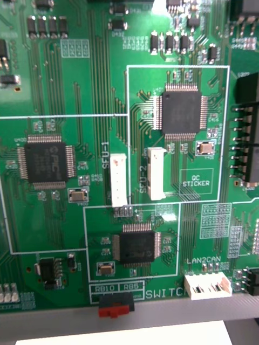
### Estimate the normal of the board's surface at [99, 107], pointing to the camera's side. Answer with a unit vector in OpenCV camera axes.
(0.10, 0.23, -0.97)

